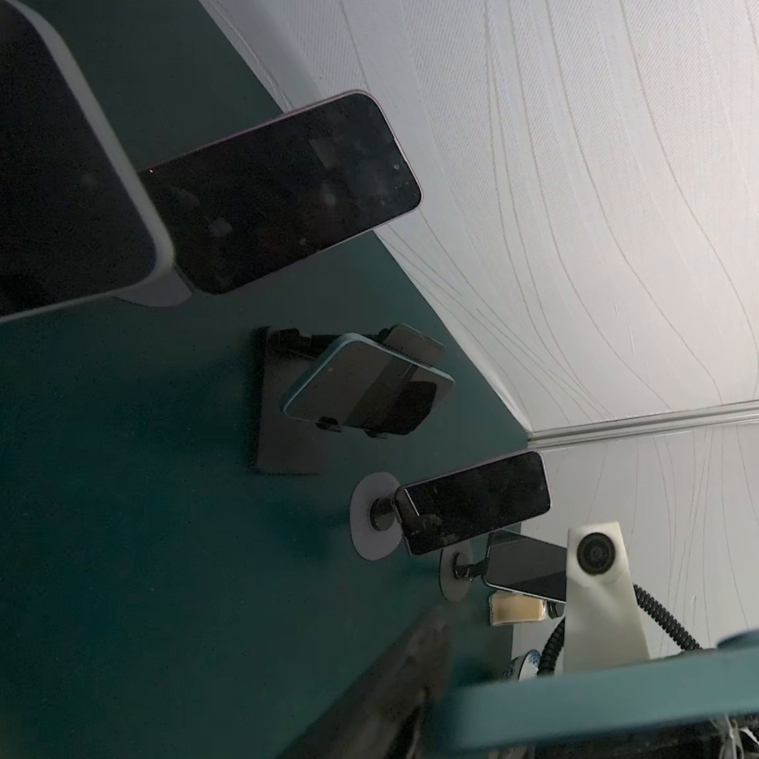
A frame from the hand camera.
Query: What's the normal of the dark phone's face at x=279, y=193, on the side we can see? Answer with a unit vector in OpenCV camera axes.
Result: [0.09, 0.52, -0.85]
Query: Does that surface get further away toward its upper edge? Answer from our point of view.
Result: nope
